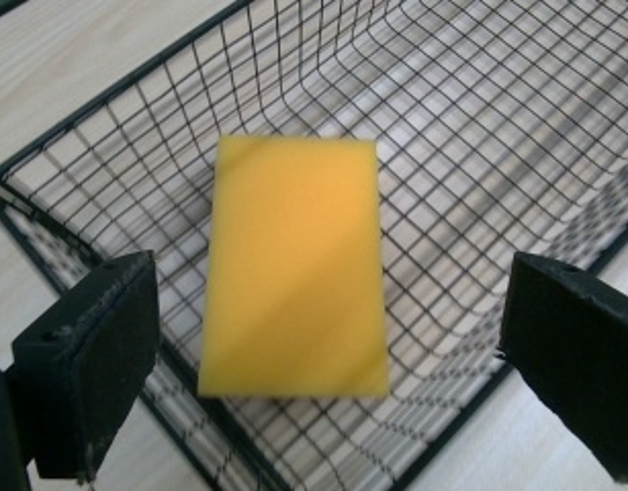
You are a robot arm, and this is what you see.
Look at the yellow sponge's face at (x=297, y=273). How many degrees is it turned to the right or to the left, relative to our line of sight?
right by 1°
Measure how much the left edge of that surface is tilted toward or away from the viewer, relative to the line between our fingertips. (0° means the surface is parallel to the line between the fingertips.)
0°
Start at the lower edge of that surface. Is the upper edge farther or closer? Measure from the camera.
farther
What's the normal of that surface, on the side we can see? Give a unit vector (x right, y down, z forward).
x=0.05, y=-0.34, z=-0.94
